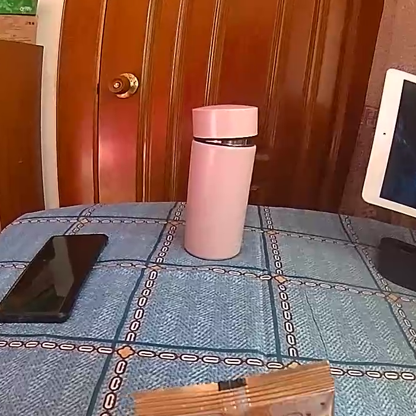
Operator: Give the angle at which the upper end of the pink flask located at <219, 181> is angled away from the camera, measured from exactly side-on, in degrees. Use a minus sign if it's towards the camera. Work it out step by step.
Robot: Ends: upper <228, 103>; lower <212, 259>
Axis, lower to upper (right, down, forward): (0.07, -0.94, -0.34)
Result: -16
